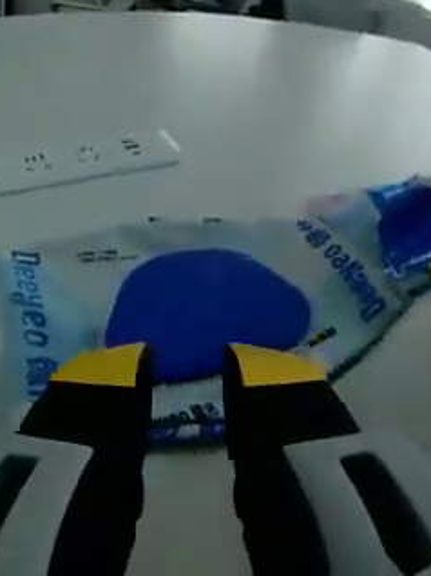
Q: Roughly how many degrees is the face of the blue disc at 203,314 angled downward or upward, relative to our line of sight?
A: 32 deg up
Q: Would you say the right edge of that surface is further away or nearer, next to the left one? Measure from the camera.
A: further away
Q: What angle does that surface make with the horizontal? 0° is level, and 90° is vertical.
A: 3 deg
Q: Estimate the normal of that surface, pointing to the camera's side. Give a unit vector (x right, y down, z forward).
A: x=0.18, y=-0.57, z=-0.80
